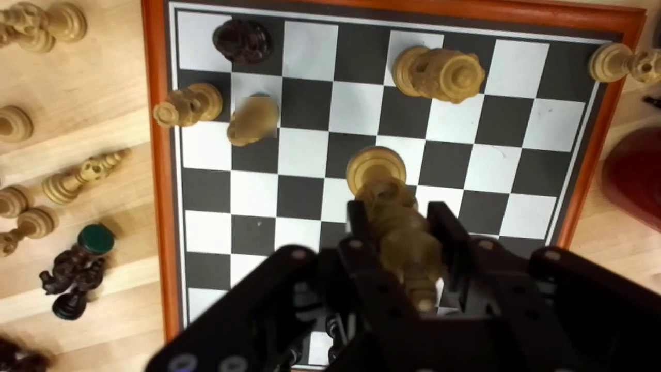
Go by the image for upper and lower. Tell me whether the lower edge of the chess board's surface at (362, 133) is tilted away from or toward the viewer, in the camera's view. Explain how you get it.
Normal (right, down, forward): [-0.02, 0.32, -0.95]
Result: away from the viewer
